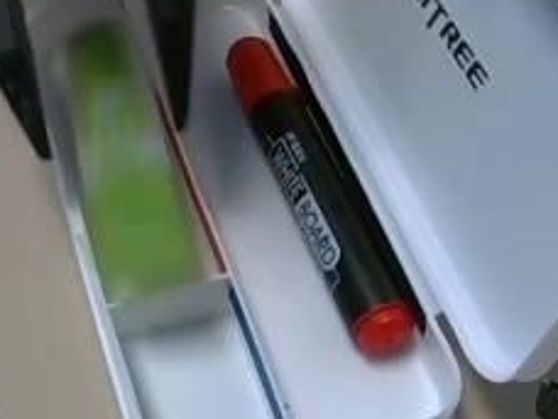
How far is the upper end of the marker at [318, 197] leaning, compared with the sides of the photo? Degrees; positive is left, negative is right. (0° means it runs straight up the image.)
25
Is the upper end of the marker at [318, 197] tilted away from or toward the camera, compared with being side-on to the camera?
Away.
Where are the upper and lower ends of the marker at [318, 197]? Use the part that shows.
[244, 37] and [390, 352]
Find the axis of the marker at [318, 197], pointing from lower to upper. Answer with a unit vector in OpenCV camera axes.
[-0.32, -0.72, 0.61]
